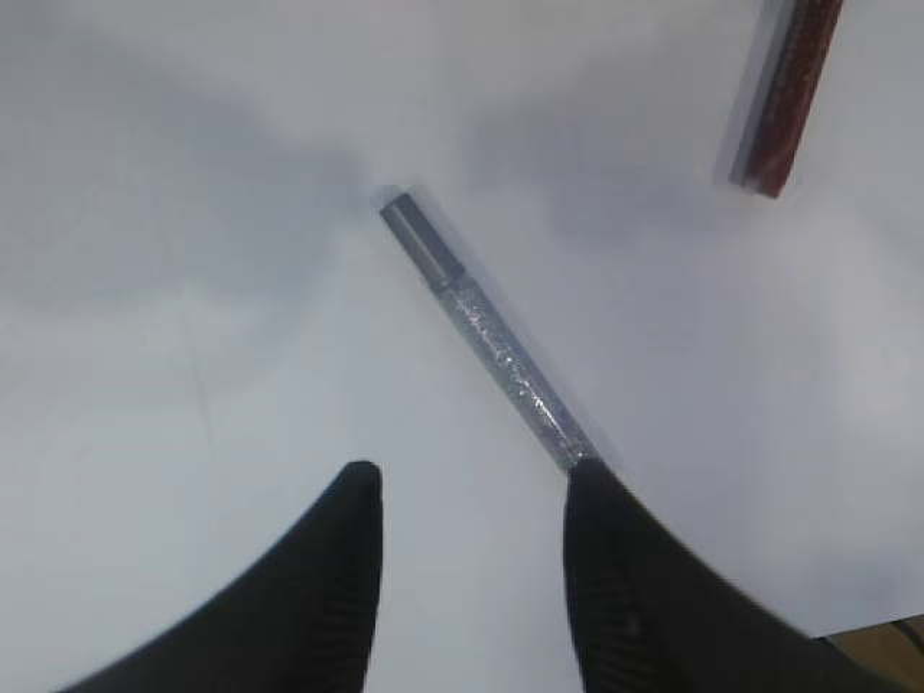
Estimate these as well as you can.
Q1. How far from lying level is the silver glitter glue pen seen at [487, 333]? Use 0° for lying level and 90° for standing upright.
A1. 0 degrees

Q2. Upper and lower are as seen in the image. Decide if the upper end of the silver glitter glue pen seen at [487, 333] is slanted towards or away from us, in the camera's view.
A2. towards

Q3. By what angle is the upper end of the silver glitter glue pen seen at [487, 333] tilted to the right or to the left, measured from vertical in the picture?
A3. 36 degrees left

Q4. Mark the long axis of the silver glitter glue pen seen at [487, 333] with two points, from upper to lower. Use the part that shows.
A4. [391, 201] and [586, 468]

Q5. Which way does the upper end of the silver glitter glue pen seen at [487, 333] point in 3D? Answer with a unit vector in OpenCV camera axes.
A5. x=-0.58, y=-0.78, z=-0.26

